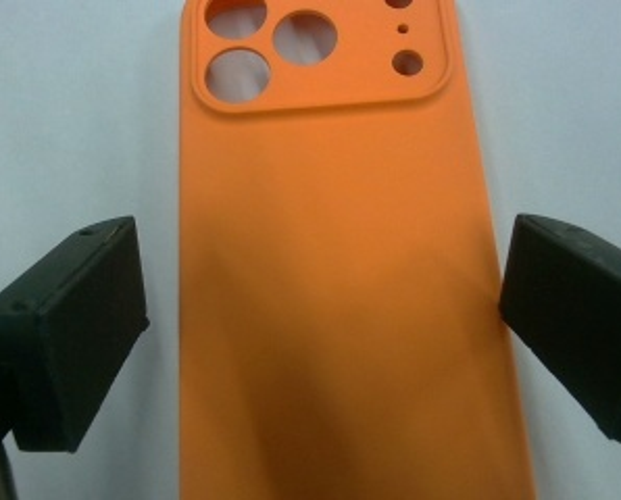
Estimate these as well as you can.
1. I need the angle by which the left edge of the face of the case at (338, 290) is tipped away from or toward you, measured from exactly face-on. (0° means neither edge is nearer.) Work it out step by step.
Normal (right, down, forward): x=0.00, y=-0.22, z=-0.97
Result: toward by 3°
